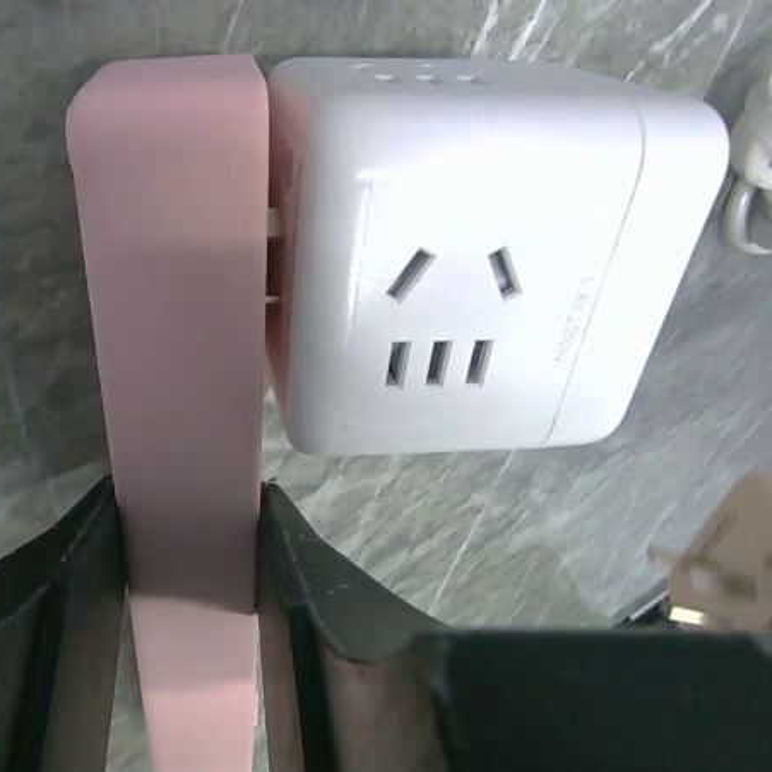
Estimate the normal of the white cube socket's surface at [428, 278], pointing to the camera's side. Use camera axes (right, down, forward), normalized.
(0.33, 0.48, -0.81)
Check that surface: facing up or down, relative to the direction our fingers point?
up
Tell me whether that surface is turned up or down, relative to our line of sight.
down
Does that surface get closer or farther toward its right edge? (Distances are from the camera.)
farther
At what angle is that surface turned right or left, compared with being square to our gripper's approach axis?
8 degrees right
